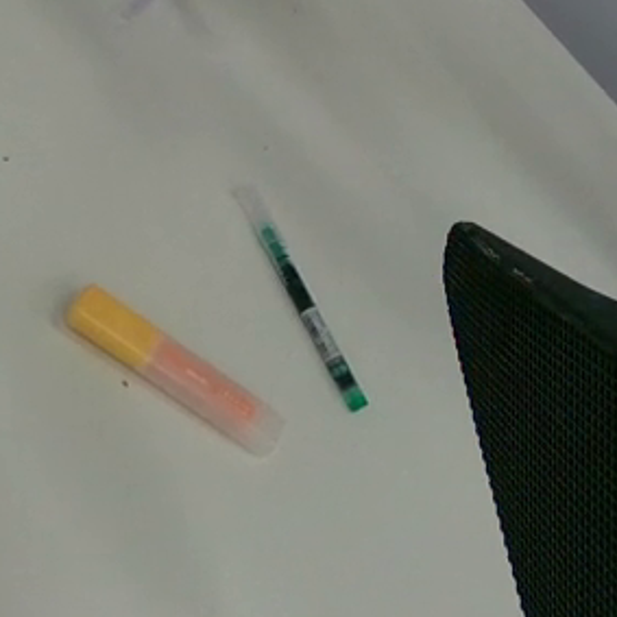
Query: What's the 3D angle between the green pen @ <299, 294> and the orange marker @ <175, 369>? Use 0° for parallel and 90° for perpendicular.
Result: 42 deg.
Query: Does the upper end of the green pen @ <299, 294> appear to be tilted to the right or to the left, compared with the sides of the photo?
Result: To the left.
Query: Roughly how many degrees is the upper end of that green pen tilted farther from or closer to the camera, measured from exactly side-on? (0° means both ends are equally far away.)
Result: Farther from the camera by 19 deg.
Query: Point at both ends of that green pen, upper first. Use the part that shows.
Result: <242, 185> and <359, 409>
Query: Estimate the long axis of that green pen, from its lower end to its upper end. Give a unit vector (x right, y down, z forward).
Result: [-0.44, -0.85, 0.30]
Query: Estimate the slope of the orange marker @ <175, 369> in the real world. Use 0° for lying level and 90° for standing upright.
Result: 4 deg.
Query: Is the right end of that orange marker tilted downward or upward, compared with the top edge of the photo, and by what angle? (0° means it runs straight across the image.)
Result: Downward by 35 deg.
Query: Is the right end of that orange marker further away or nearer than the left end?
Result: Further away.
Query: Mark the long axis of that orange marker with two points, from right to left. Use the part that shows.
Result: <278, 440> and <75, 300>
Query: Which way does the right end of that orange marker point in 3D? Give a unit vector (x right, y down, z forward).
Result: [0.80, 0.55, 0.25]
